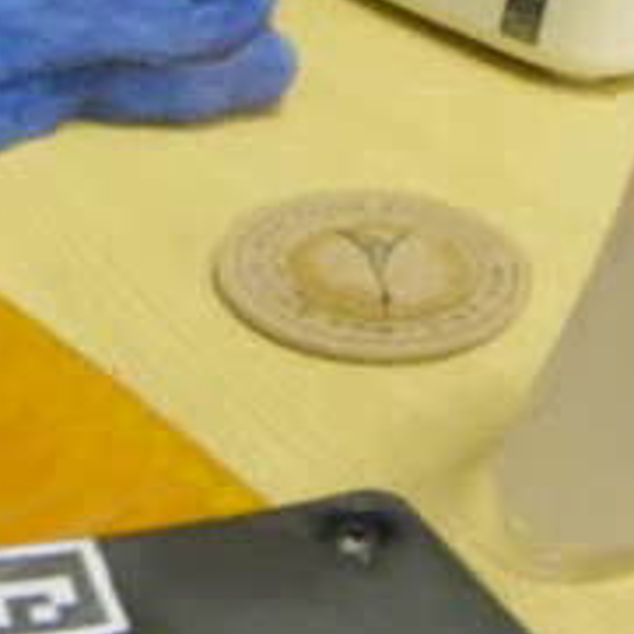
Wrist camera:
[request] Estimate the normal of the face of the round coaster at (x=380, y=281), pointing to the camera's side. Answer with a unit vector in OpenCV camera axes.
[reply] x=0.16, y=-0.78, z=-0.61
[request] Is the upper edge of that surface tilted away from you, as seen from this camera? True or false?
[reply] true
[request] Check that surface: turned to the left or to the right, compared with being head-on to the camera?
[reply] right
